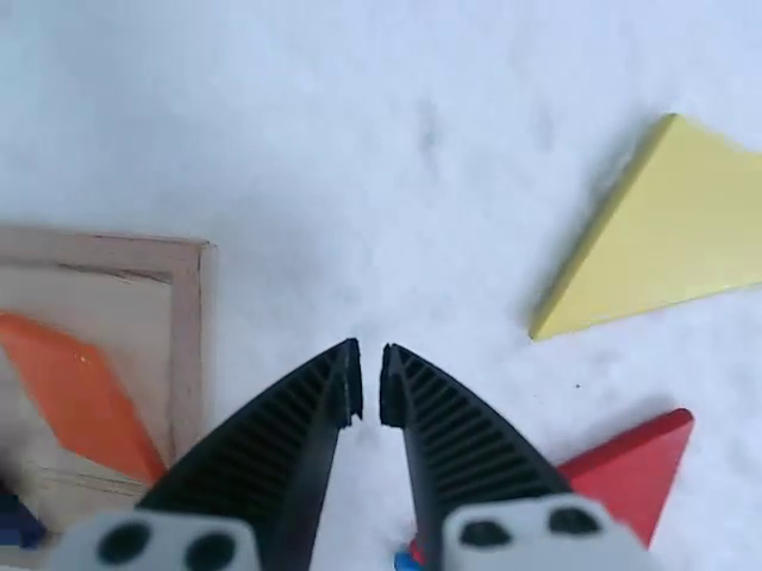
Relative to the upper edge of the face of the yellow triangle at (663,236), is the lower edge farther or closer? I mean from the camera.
farther

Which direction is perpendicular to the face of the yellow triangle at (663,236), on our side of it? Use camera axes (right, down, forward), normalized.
x=-0.09, y=0.22, z=-0.97

